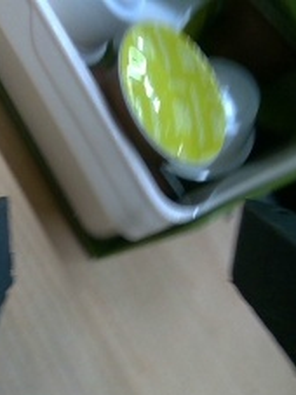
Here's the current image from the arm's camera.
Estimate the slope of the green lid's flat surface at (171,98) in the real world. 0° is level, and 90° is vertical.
32°

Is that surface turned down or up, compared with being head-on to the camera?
up

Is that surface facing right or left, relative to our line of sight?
right

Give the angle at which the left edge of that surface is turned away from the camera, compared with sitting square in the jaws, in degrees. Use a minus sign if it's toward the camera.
-21

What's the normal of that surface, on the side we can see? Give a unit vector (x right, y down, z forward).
[0.51, -0.27, -0.82]

